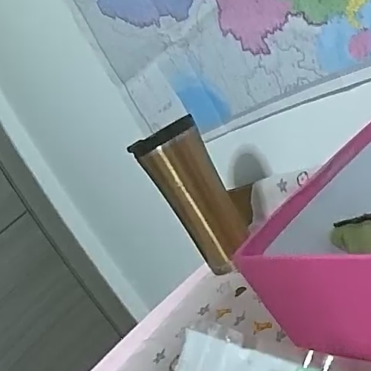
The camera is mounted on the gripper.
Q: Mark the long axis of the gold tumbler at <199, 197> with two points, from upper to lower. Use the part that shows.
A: <160, 127> and <239, 266>
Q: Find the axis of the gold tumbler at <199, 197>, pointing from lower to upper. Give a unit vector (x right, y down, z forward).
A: x=-0.49, y=-0.85, z=-0.20
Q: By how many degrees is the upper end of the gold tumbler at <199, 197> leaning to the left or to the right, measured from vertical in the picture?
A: 30° left
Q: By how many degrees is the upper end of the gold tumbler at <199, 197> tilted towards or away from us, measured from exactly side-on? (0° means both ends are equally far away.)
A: 14° towards
